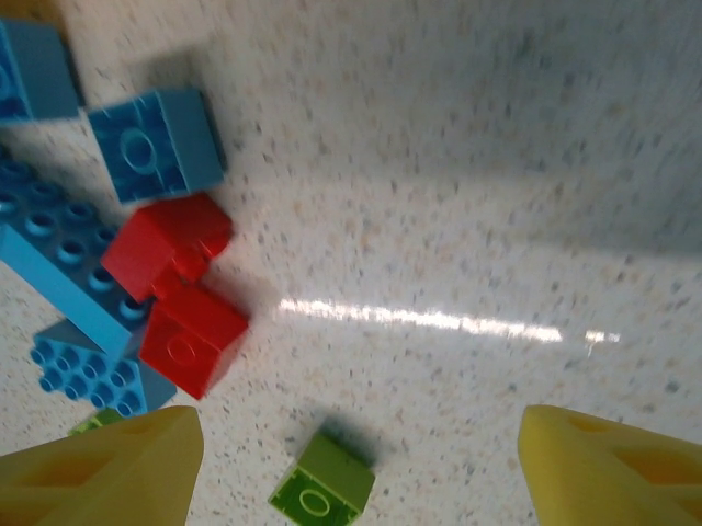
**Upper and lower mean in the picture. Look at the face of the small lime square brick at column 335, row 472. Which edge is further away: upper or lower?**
the upper edge

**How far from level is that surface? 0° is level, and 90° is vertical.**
88°

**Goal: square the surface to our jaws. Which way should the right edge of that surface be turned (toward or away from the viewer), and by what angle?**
turn it 30° toward the viewer

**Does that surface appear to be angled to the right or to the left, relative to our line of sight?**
to the right

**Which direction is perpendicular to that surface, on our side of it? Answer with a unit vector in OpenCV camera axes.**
(0.48, -0.75, -0.45)

